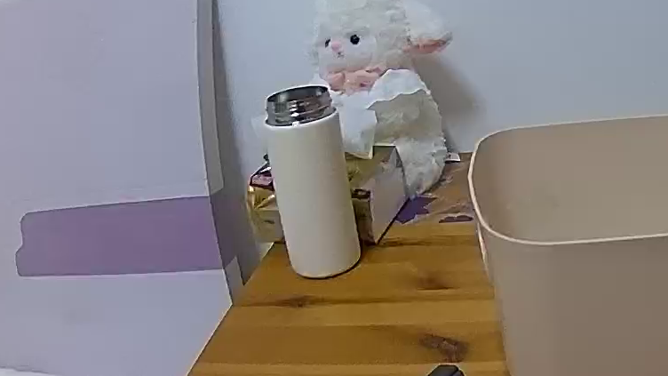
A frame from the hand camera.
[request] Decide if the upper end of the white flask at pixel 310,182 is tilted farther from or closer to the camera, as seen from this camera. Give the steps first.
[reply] Ends: upper 296,87; lower 328,276
Axis, lower to upper (right, down, forward): [-0.16, -0.93, -0.34]
Result: closer
